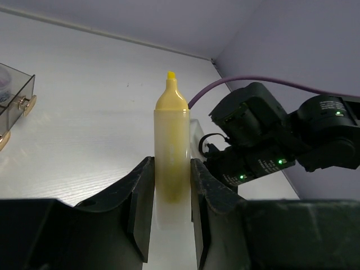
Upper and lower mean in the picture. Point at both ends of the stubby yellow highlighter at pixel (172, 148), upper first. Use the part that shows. (172, 71) and (172, 227)
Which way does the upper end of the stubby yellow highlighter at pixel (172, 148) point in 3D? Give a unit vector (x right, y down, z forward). x=0.00, y=-1.00, z=-0.07
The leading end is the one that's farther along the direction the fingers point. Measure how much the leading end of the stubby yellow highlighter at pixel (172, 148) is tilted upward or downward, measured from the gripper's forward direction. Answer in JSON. {"direction": "up", "degrees": 44}
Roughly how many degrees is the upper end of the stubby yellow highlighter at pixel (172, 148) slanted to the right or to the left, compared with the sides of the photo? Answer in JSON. {"direction": "none", "degrees": 0}
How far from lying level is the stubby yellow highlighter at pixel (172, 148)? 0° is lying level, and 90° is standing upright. 37°
